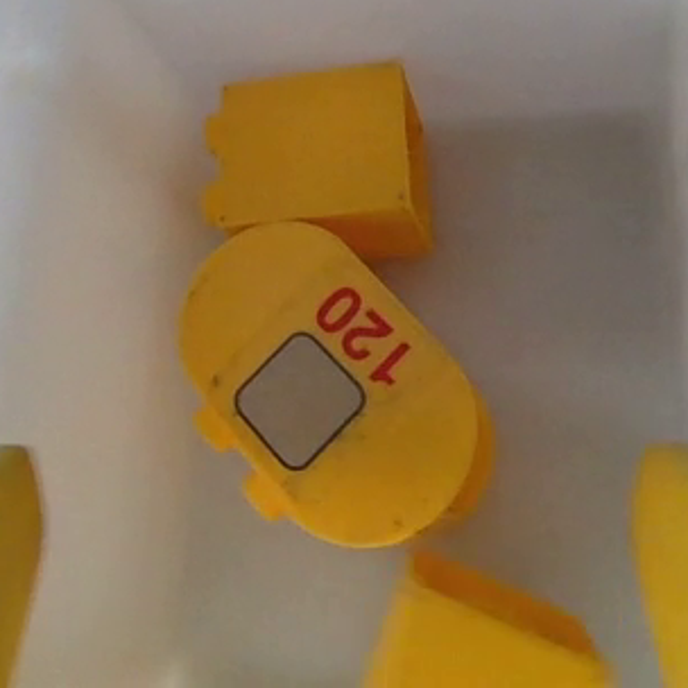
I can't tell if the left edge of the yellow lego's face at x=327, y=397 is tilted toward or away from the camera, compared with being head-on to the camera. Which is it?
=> away
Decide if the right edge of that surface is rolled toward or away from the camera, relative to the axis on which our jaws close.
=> toward
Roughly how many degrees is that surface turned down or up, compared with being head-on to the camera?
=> up by 9°
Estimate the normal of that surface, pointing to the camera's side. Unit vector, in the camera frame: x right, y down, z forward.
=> [-0.23, -0.20, -0.95]
